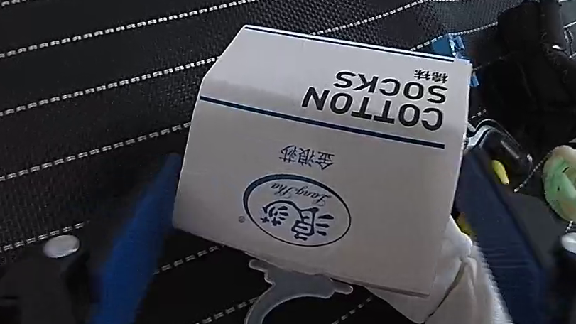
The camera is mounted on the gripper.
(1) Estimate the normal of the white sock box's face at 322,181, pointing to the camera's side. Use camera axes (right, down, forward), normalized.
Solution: (-0.26, 0.02, -0.97)
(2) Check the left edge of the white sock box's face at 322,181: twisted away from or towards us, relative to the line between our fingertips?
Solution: away
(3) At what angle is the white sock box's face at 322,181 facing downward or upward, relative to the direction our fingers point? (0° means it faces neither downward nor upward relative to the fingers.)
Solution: 29 deg up
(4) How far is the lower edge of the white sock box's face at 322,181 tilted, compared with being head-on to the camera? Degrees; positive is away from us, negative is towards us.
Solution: 4
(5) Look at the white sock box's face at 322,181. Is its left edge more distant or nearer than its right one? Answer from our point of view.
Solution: more distant
